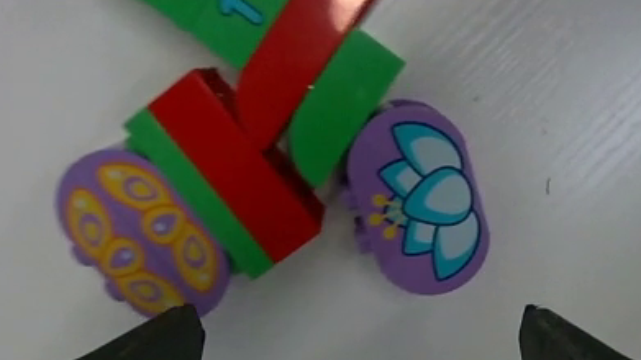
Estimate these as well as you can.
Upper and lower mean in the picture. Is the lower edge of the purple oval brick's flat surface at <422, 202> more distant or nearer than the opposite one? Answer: more distant
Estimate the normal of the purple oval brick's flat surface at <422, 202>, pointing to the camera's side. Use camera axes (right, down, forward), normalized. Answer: (-0.05, 0.19, -0.98)
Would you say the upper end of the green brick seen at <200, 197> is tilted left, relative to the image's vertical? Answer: yes
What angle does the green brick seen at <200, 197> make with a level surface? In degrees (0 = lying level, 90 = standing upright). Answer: 0 deg
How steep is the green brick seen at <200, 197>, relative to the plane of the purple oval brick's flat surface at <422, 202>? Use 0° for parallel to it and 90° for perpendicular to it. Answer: 0 deg
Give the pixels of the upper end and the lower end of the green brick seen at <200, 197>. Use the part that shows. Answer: <132, 116> and <263, 273>
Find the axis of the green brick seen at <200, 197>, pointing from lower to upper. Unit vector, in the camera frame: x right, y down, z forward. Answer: (-0.61, -0.79, -0.12)
